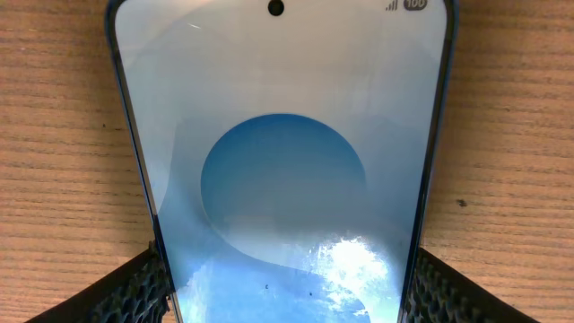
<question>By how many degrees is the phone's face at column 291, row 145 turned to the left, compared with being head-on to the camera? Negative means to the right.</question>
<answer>1</answer>
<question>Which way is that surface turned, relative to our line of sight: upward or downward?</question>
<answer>downward</answer>
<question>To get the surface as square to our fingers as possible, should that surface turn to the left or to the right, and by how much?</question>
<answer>turn it 2 degrees to the right</answer>
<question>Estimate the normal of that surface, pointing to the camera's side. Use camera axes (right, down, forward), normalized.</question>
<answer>x=-0.04, y=0.36, z=-0.93</answer>
